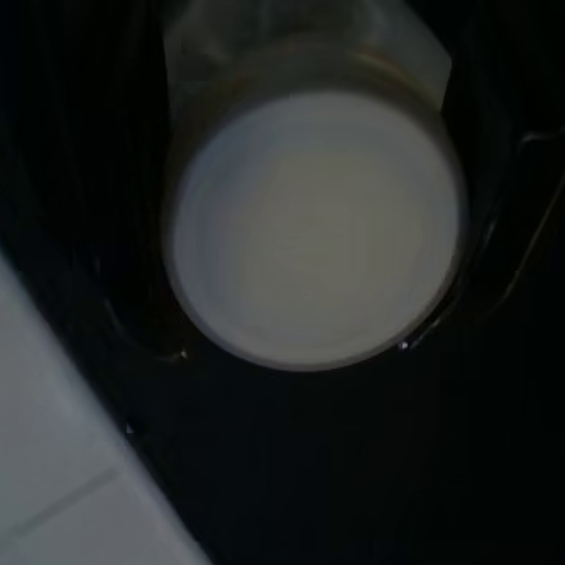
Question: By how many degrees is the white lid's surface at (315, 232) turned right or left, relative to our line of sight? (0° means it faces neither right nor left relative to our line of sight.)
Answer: 6 degrees right

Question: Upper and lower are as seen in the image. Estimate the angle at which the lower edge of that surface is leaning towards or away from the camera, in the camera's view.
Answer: 12 degrees away

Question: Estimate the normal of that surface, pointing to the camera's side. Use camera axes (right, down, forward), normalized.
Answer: x=0.06, y=0.28, z=-0.96

